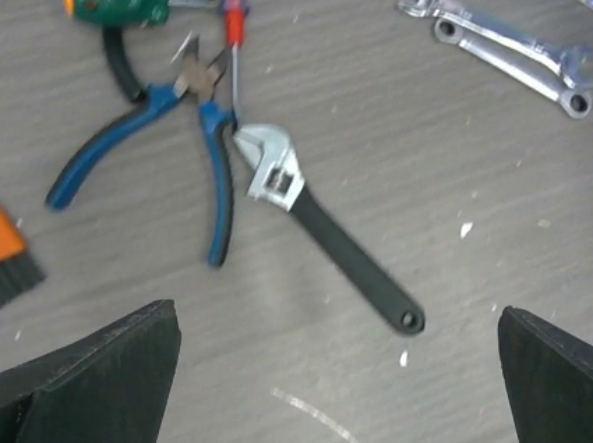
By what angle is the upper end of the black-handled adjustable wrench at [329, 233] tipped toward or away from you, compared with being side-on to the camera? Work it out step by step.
Ends: upper [237, 131]; lower [418, 333]
Axis, lower to upper (right, down, forward): x=-0.67, y=-0.74, z=-0.03
Result: 5° toward me.
